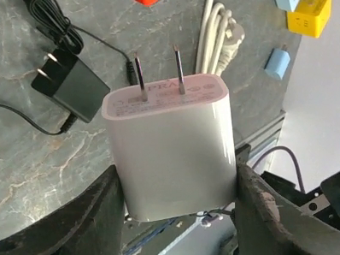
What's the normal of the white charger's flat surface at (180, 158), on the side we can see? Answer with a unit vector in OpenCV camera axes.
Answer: x=0.12, y=0.44, z=-0.89
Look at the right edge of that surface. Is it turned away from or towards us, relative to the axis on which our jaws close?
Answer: Away from us
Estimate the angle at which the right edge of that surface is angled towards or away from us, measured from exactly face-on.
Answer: Away from us by 10 degrees
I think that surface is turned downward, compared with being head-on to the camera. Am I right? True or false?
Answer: True
